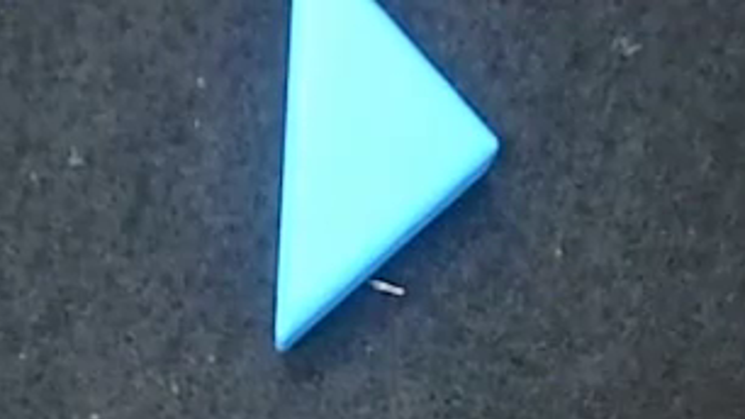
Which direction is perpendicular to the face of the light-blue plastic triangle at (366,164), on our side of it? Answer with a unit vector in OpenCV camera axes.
x=0.04, y=-0.23, z=-0.97

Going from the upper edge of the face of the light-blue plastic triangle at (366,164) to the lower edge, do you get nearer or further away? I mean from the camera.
Nearer

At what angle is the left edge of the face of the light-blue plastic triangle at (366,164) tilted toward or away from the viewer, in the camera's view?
2 degrees toward the viewer

